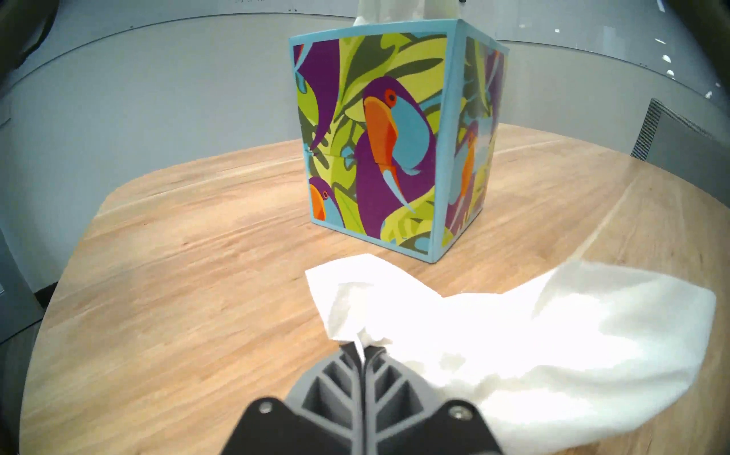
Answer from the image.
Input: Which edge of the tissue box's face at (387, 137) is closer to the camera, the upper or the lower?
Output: upper
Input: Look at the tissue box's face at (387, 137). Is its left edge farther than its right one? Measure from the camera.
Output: yep
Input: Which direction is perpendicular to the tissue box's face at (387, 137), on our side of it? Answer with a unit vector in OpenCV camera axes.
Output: [-0.56, 0.38, -0.73]
